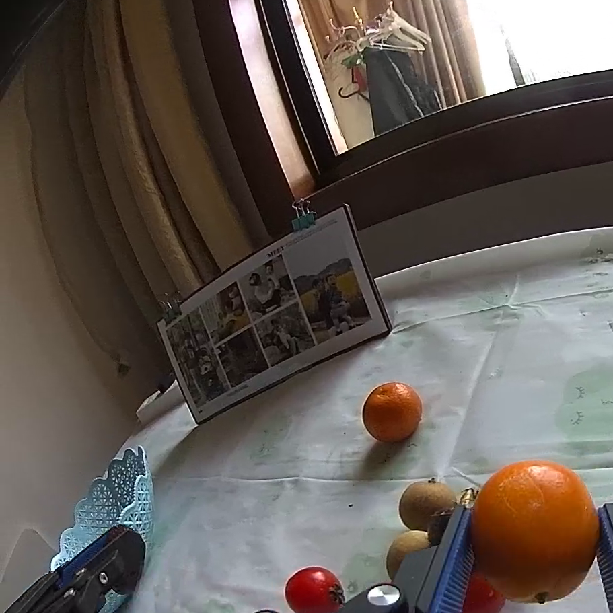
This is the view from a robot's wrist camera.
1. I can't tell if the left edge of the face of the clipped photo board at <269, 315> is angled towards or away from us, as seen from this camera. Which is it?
Away from us.
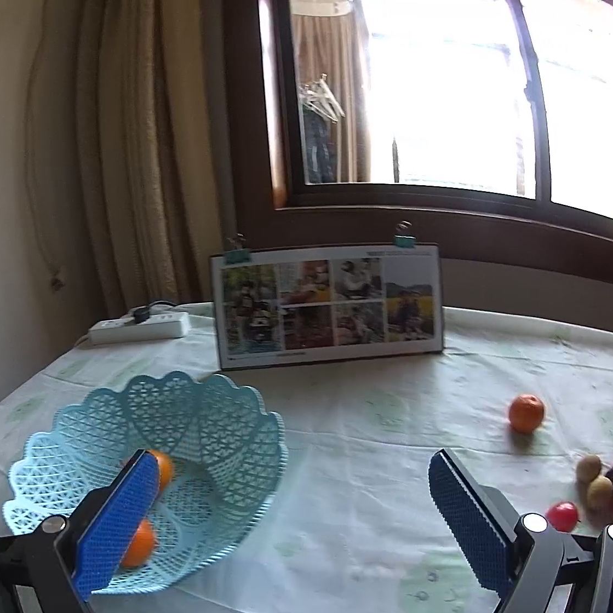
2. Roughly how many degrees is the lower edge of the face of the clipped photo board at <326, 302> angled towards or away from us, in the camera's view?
0°.
